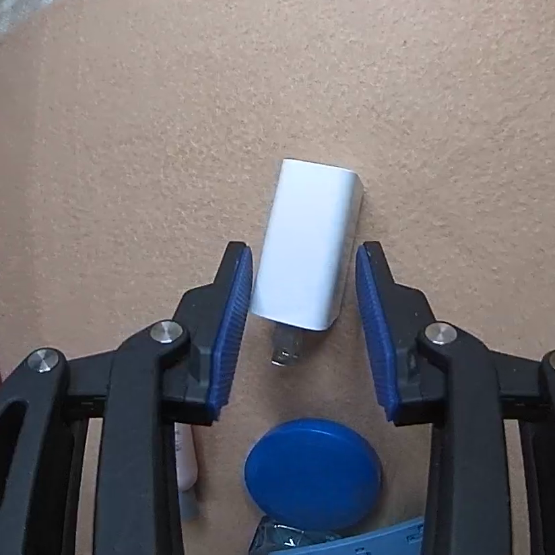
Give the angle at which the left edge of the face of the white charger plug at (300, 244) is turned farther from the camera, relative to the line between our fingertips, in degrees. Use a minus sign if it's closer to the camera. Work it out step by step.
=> Normal (right, down, forward): [-0.23, 0.06, -0.97]
Line between the fingertips: [1.00, 0.01, -0.06]
Result: 10
